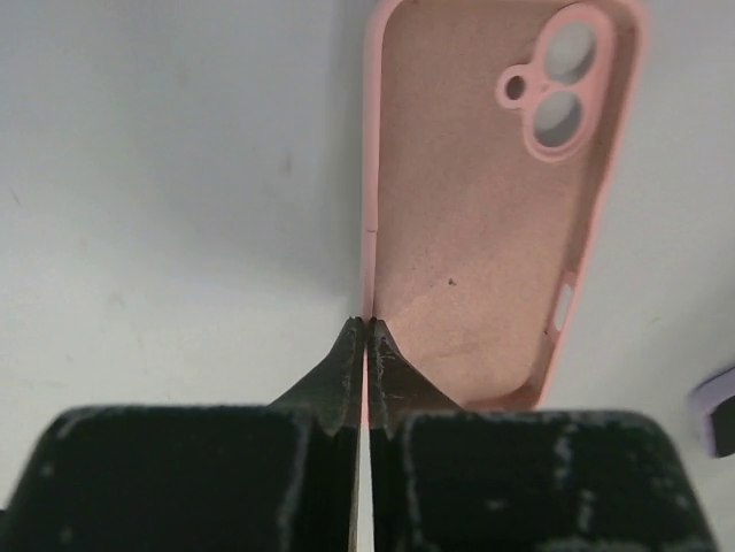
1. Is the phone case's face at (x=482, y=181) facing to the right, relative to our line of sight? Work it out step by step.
Normal (right, down, forward): (0.21, 0.49, -0.85)
Result: yes
